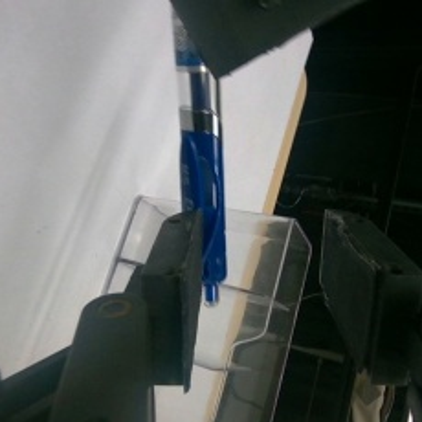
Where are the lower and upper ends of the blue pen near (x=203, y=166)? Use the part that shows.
(x=219, y=304) and (x=185, y=14)

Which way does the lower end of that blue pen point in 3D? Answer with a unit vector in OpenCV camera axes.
(0.10, 0.90, 0.41)

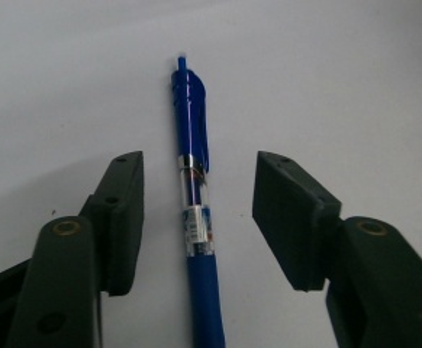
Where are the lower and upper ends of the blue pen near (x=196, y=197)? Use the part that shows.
(x=206, y=347) and (x=185, y=56)

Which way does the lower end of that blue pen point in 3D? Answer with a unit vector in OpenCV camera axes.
(0.08, 0.97, -0.21)

